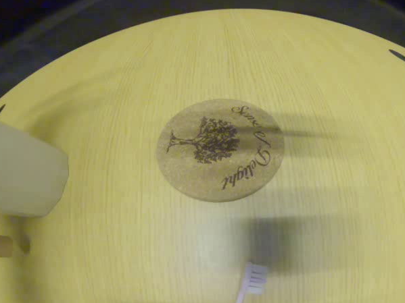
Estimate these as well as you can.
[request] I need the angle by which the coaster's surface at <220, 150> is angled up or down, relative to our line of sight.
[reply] 26 deg up
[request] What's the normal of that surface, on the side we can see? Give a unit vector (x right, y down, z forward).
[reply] [-0.17, -0.43, -0.89]
